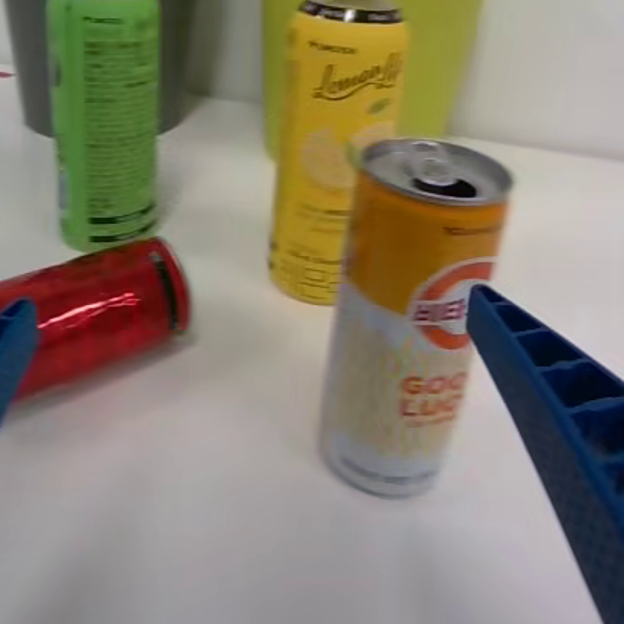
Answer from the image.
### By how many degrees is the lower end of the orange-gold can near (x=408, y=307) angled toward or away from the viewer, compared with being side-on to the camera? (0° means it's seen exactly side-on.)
away by 36 degrees

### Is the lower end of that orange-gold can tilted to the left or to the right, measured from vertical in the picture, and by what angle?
left by 12 degrees

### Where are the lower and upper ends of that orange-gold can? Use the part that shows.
(x=367, y=490) and (x=444, y=142)

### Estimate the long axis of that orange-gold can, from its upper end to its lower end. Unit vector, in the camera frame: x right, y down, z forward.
x=-0.13, y=0.80, z=0.59

